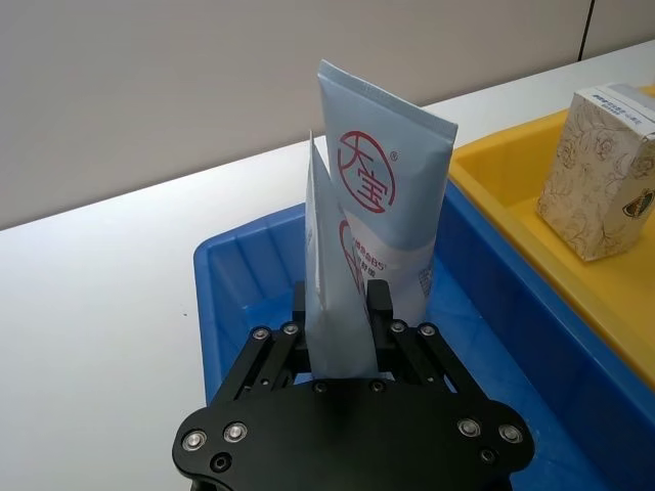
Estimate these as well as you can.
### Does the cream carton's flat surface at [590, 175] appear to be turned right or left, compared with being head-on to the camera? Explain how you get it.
Normal (right, down, forward): x=-0.97, y=0.22, z=-0.07
Result: Left

